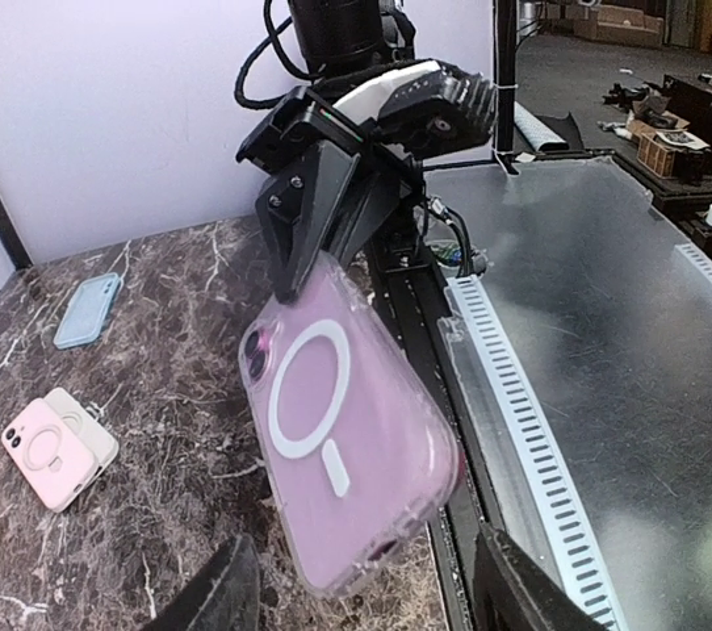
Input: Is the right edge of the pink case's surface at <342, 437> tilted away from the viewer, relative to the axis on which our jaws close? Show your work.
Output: Normal (right, down, forward): (-0.75, -0.37, -0.54)
Line between the fingertips: (1.00, -0.02, -0.02)
Result: nope
